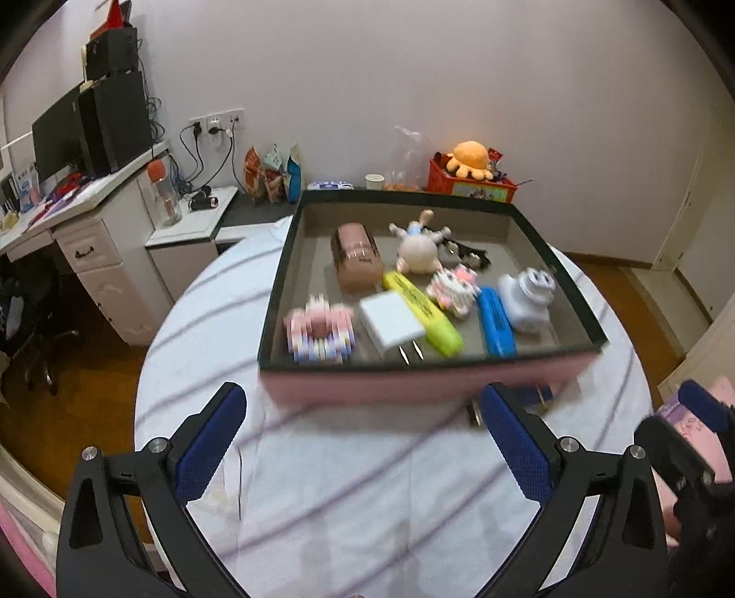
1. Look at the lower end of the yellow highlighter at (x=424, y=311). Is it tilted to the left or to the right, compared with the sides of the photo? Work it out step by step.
Ends: lower (x=459, y=354); upper (x=388, y=268)
Result: Right
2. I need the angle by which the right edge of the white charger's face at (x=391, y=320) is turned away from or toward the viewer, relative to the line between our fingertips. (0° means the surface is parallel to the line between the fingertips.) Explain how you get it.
Normal (right, down, forward): [0.07, -0.66, -0.75]
Line between the fingertips: [1.00, 0.01, 0.04]
Result: 2 degrees away
